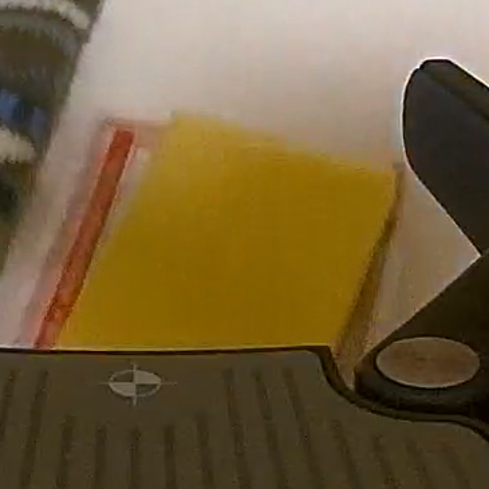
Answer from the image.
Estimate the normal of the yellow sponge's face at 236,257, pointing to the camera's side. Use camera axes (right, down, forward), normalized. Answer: x=-0.15, y=-0.34, z=-0.93
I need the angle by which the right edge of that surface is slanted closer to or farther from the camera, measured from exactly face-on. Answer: 9° closer
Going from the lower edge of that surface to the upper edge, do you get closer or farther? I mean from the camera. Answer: farther
